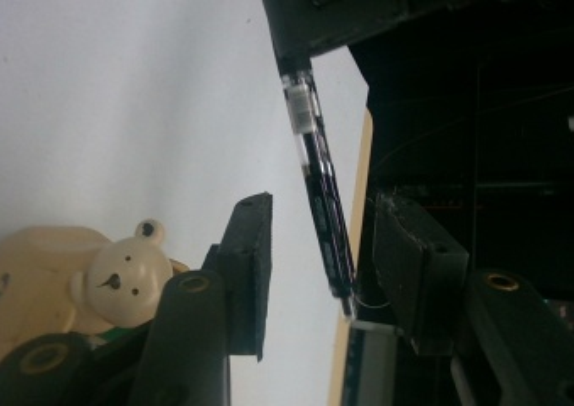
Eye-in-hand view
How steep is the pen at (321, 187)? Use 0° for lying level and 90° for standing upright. 5 degrees
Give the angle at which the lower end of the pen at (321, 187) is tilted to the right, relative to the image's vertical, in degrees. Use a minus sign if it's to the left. 12
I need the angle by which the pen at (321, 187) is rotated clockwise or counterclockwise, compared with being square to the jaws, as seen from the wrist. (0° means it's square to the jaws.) CCW by 14 degrees
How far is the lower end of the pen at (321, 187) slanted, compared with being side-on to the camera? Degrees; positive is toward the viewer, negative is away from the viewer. -10
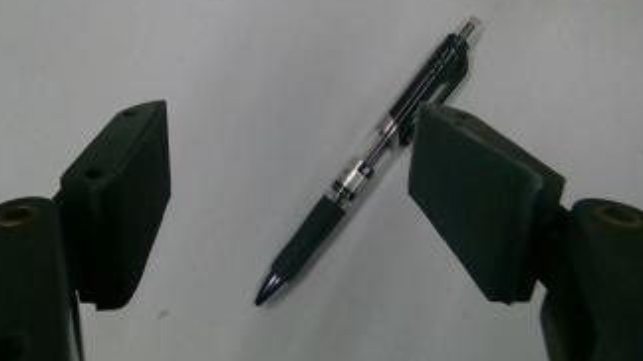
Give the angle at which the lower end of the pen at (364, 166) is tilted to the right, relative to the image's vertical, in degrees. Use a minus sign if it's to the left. -39
